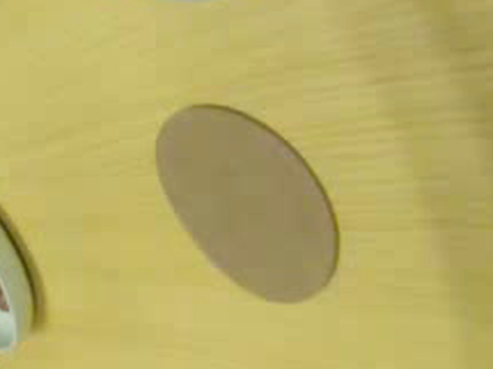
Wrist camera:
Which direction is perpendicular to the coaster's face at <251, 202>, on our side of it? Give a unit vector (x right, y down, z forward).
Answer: (-0.61, 0.41, -0.68)
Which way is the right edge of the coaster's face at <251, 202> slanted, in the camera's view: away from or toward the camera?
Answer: toward
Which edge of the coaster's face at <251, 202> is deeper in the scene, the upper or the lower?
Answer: lower
